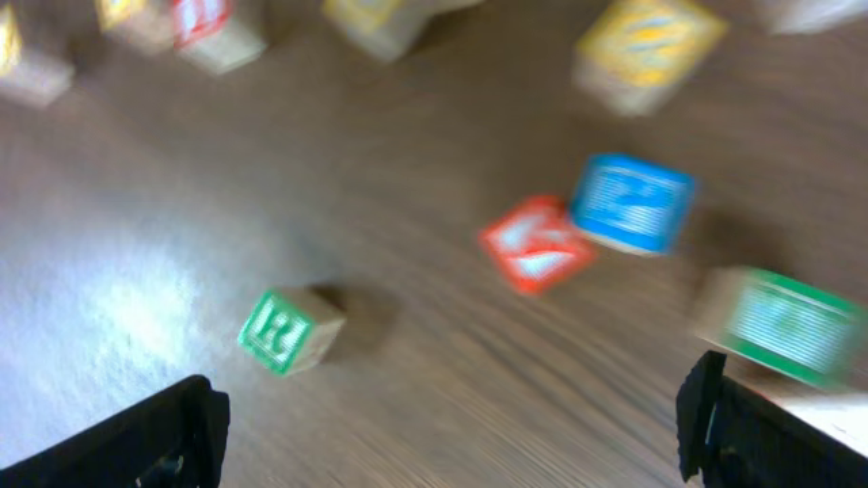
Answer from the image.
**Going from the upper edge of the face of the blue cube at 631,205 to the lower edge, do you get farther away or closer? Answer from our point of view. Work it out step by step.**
Normal (right, down, forward): (-0.27, -0.13, -0.95)
Result: Closer.

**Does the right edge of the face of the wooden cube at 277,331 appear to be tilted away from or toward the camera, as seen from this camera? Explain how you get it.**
Normal (right, down, forward): (-0.22, -0.12, -0.97)
Result: Toward.

